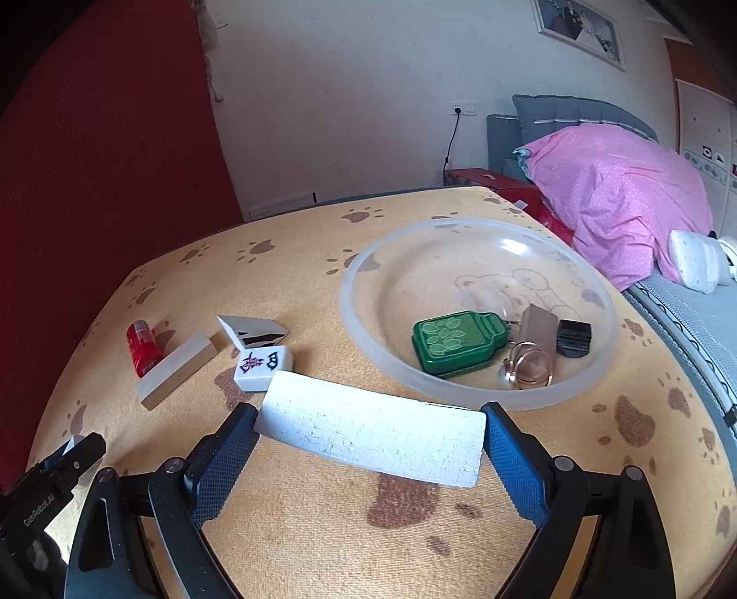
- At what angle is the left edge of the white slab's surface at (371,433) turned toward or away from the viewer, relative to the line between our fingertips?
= 7° away from the viewer
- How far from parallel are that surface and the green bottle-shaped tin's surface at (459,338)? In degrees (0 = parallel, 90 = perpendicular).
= 19°
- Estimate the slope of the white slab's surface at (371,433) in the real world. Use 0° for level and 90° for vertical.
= 18°
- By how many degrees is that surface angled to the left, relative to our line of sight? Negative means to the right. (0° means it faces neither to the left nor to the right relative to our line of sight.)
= 7
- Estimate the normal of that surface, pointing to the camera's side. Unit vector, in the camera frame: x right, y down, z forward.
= x=-0.12, y=-0.55, z=-0.83
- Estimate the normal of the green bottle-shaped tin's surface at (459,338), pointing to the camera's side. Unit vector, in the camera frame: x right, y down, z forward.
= x=-0.17, y=-0.78, z=-0.60
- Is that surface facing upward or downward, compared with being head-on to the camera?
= Upward
